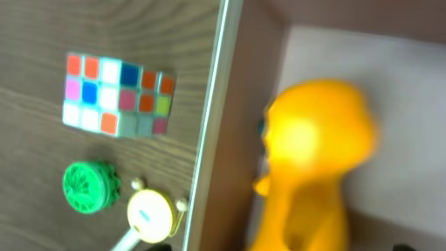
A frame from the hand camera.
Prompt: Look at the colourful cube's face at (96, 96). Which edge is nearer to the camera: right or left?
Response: Right.

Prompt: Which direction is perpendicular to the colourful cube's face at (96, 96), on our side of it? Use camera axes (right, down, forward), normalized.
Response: x=-0.47, y=0.01, z=-0.88

